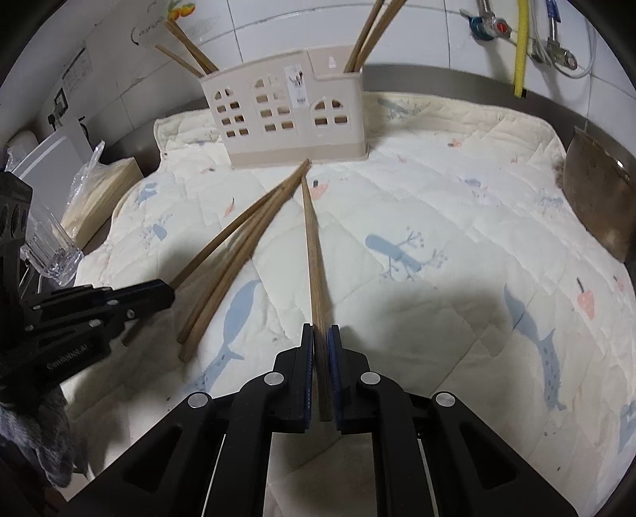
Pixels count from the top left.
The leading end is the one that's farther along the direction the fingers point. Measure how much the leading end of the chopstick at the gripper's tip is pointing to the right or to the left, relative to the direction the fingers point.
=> 5 degrees left
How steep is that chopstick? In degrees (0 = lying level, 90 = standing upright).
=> 1 degree
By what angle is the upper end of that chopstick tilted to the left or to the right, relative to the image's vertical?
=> 5 degrees left
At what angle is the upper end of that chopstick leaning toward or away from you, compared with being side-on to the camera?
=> 46 degrees away
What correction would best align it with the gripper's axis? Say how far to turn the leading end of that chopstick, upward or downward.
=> turn it 34 degrees down
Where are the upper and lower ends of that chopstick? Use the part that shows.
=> 307,176 and 328,421
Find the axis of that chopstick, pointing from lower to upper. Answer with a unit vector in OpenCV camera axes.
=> [-0.07, -0.72, 0.69]
